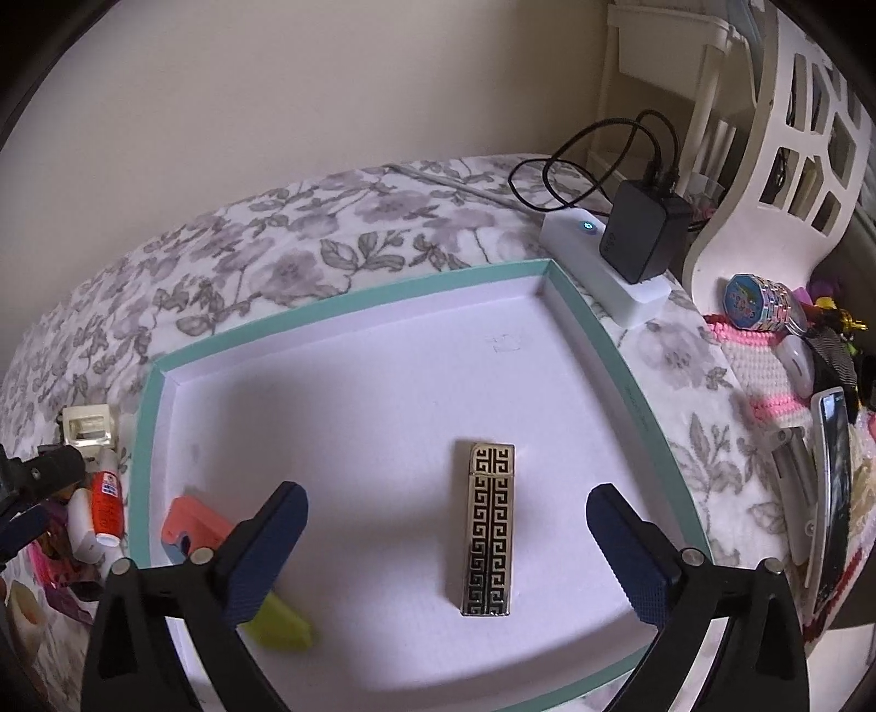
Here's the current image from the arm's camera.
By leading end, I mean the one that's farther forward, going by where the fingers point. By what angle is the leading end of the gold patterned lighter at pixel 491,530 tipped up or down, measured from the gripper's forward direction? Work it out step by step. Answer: Ends: upper 494,442; lower 485,616
Axis, lower to upper (right, down, forward): [0.09, -0.81, 0.58]
Fingers: [0.02, -0.17, 0.99]
Result: 45 degrees up
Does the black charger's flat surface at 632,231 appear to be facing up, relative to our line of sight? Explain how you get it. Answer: Normal (right, down, forward): [-0.89, 0.39, -0.24]
Result: Nope
